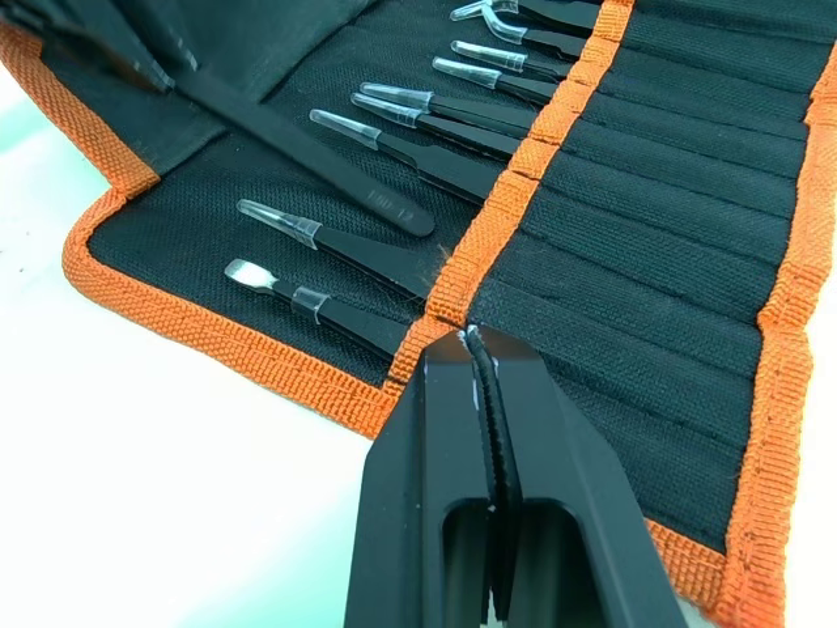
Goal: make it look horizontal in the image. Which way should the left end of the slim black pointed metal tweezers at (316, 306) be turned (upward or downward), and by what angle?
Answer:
Turn it down by 25°
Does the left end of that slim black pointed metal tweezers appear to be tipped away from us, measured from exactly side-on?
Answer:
Yep
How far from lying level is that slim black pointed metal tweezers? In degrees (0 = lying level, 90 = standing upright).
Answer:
1°
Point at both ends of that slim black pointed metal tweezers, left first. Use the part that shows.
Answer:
(227, 265) and (400, 345)
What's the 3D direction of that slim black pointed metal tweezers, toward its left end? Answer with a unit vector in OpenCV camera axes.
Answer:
x=-0.87, y=-0.38, z=0.31
